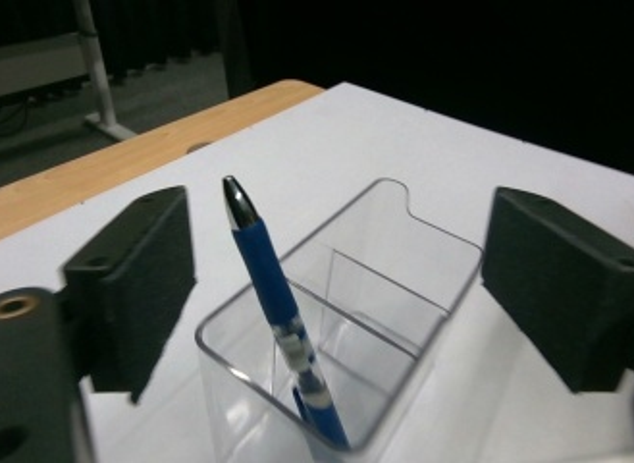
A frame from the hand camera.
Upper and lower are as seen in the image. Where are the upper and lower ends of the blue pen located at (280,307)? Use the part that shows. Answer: (227,176) and (338,450)
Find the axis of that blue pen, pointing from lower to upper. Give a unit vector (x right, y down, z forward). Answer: (-0.29, -0.87, -0.40)
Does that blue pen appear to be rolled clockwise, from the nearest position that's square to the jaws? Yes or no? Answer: No.
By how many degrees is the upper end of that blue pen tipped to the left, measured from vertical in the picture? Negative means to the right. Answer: 22
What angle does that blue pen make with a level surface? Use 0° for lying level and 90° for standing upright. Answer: 64°.
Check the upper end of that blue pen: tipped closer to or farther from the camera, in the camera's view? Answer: Closer.
